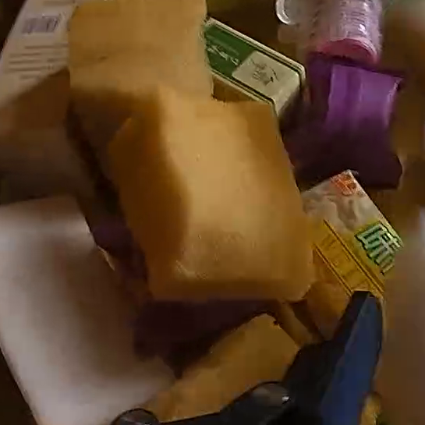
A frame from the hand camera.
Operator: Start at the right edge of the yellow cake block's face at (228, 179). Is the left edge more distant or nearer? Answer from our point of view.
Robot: Nearer
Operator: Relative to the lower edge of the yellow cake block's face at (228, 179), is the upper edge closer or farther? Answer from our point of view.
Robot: Farther
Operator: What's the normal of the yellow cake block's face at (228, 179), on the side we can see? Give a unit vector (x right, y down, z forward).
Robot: [0.45, -0.41, -0.79]
